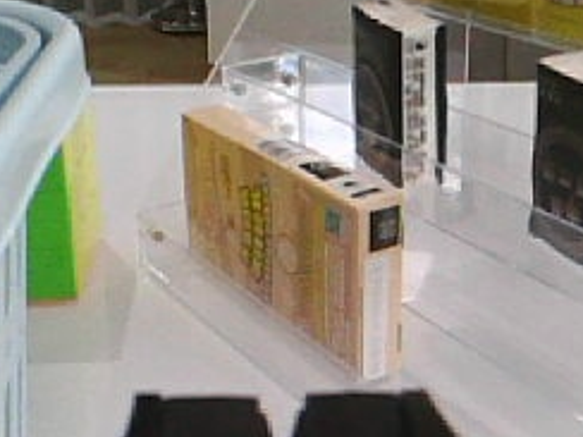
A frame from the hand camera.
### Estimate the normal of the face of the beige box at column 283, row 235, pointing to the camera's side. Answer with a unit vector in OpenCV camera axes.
x=-0.84, y=0.22, z=-0.50

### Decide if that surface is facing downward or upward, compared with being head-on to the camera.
Downward

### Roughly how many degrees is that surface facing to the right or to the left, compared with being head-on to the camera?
To the left by 60 degrees

